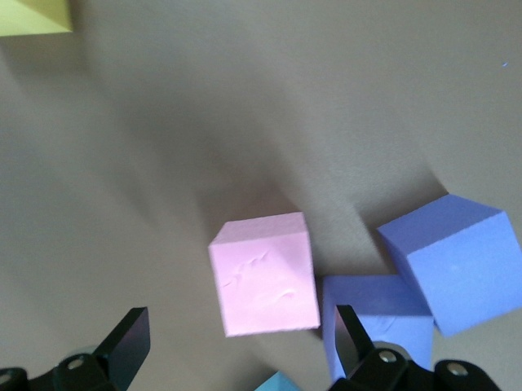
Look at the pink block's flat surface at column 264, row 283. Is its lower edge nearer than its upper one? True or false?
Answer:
false
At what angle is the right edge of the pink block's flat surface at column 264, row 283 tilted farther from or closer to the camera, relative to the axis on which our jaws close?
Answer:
4 degrees closer to the camera
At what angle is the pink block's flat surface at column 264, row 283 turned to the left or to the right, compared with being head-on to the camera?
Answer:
4 degrees to the left
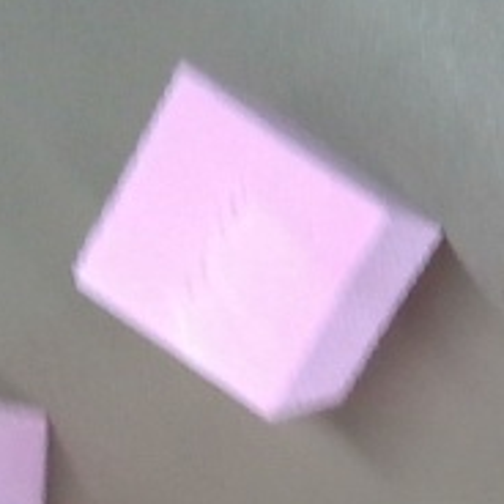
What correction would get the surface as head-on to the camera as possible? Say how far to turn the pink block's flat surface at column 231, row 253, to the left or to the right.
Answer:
turn it 23 degrees to the right
